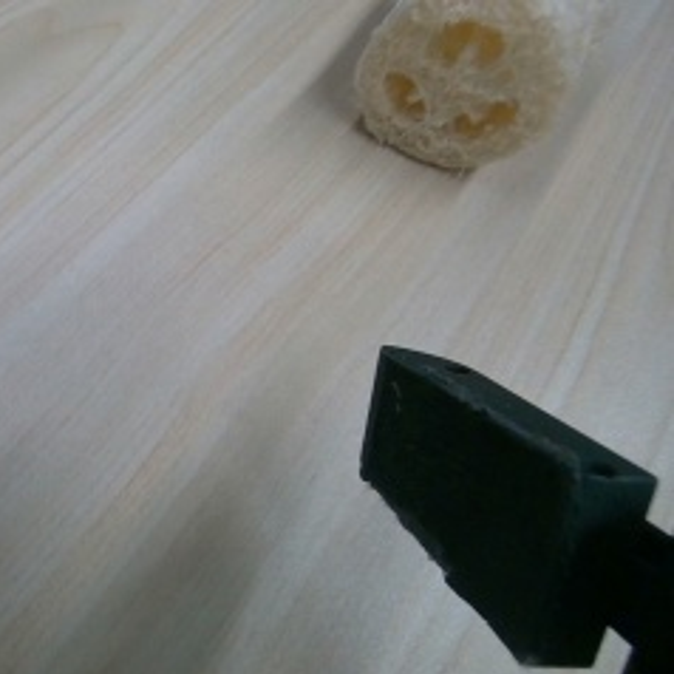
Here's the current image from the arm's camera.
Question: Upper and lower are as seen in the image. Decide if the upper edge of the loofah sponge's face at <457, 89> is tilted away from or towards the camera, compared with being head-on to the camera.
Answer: Towards

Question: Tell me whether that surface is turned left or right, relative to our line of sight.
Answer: Left

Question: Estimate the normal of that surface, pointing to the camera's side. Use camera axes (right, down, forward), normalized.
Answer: x=-0.40, y=0.70, z=-0.59

